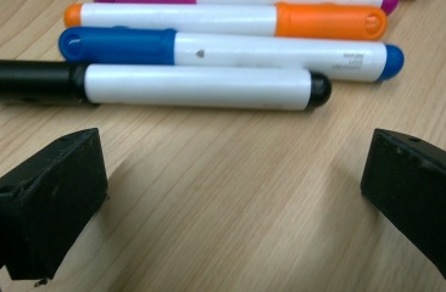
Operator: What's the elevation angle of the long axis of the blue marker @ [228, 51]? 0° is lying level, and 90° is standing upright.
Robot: 3 degrees
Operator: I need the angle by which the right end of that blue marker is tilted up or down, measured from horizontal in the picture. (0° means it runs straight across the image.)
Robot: Down by 4 degrees
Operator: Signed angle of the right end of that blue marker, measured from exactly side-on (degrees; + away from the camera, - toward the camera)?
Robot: 5
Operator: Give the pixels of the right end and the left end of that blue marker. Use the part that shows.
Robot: [403, 63] and [59, 41]
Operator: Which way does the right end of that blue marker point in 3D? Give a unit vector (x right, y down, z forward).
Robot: (1.00, 0.05, 0.07)
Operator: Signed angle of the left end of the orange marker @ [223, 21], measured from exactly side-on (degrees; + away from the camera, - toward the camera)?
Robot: -2
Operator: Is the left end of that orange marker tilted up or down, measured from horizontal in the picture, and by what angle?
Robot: Up by 2 degrees
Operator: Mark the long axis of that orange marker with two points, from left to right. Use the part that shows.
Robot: [64, 17] and [386, 27]
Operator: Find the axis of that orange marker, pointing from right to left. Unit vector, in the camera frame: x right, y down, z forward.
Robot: (-1.00, -0.03, -0.04)
